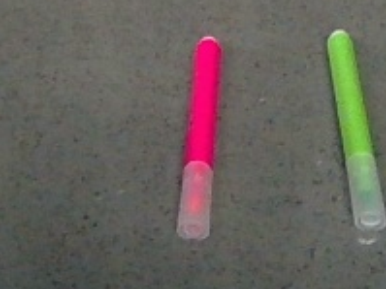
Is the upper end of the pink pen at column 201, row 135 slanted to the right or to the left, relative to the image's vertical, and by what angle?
Right by 5°.
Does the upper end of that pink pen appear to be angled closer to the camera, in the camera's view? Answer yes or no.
No.
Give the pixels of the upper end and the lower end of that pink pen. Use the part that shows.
column 210, row 37 and column 192, row 239
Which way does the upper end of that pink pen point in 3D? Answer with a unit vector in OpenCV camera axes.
[0.08, -0.75, 0.65]
